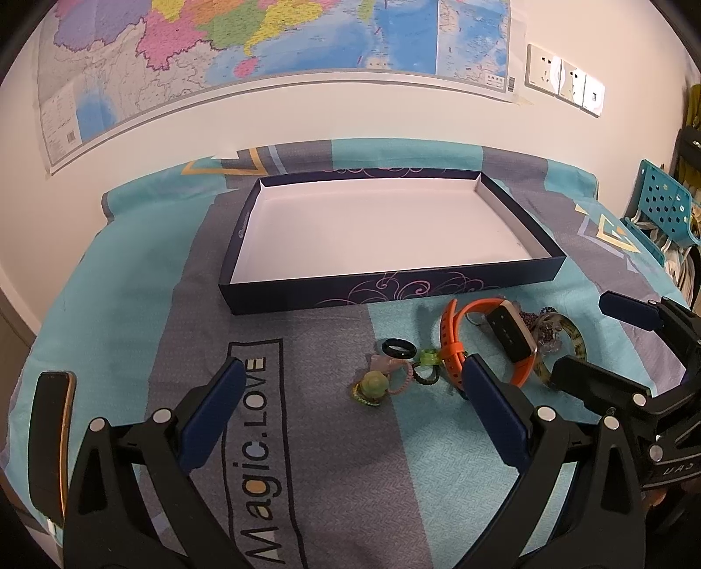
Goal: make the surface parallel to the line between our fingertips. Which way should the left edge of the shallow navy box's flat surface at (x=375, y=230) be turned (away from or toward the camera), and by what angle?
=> turn it 1° toward the camera
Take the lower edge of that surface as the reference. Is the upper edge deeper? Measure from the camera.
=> yes
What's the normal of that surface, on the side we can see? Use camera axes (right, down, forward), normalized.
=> [0.00, -0.69, -0.73]
